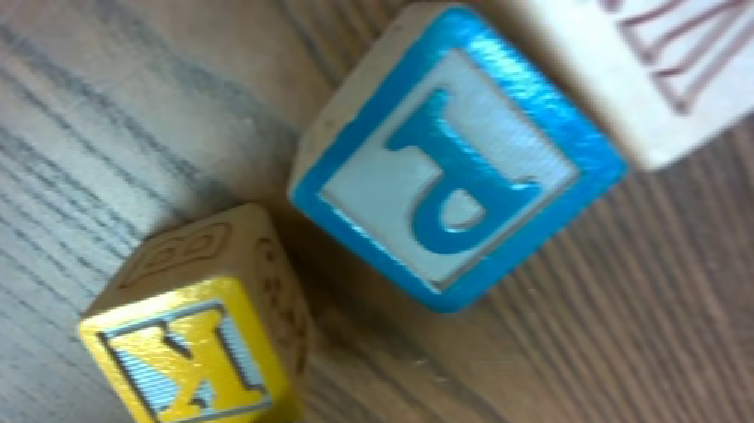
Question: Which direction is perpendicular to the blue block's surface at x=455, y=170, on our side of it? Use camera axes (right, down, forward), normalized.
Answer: x=0.08, y=0.37, z=-0.92

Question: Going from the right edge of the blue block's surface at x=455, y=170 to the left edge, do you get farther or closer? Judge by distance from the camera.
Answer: Closer

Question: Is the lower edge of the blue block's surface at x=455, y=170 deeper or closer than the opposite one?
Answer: Deeper

